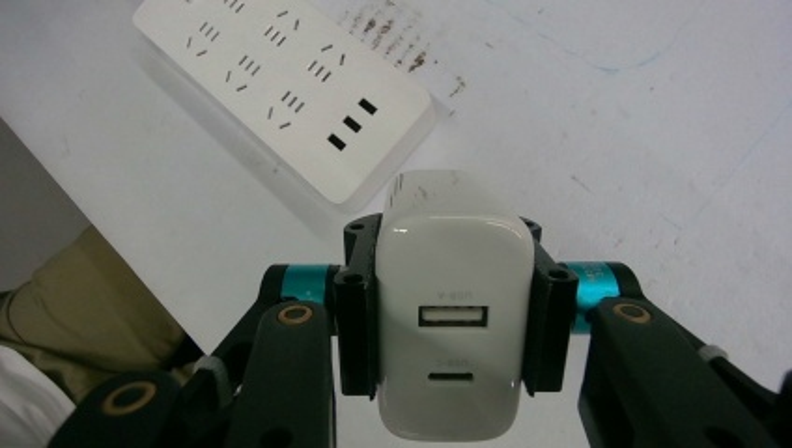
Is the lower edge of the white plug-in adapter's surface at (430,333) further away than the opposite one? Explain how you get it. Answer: Normal (right, down, forward): x=-0.01, y=0.29, z=-0.96
Result: yes
